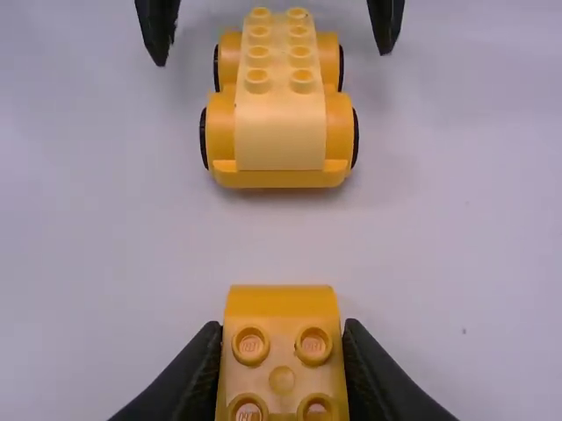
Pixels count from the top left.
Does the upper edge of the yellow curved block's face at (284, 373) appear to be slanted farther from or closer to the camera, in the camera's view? Farther.
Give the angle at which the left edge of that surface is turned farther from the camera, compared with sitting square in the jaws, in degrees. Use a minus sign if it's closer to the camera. -3
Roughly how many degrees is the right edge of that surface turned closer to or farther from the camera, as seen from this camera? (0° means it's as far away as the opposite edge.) 2° farther.
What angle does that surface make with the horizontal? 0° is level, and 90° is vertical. 2°.
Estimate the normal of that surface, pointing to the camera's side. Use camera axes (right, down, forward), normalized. x=0.03, y=-0.56, z=-0.83
